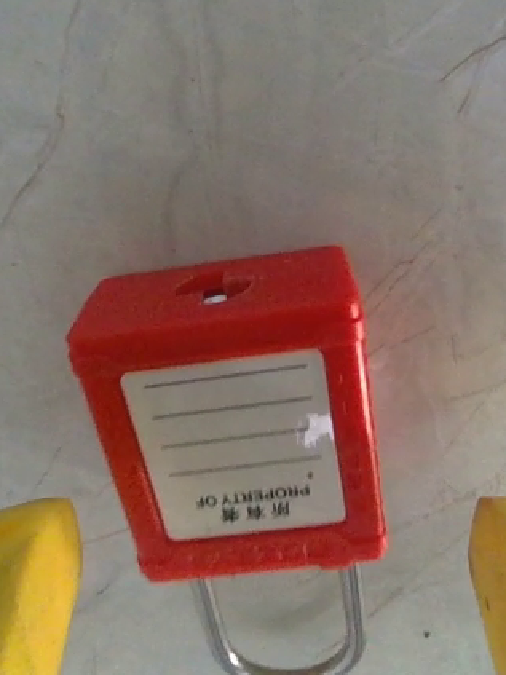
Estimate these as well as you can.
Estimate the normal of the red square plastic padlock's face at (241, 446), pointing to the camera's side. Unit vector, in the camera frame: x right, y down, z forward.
[-0.04, 0.48, -0.88]

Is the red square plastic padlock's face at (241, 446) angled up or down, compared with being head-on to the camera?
Down

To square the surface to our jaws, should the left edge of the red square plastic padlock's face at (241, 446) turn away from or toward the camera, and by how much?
Turn it 1° toward the camera

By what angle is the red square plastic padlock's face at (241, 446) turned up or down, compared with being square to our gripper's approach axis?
1° up

